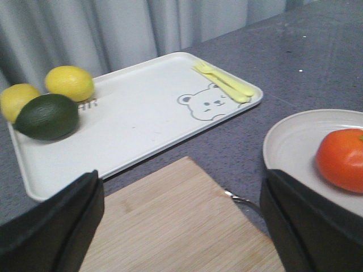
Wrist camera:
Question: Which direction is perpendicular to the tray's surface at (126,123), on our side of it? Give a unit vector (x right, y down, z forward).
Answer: x=-0.08, y=-0.77, z=-0.63

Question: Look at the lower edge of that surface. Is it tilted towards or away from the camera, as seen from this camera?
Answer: towards the camera

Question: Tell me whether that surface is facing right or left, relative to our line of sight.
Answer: left

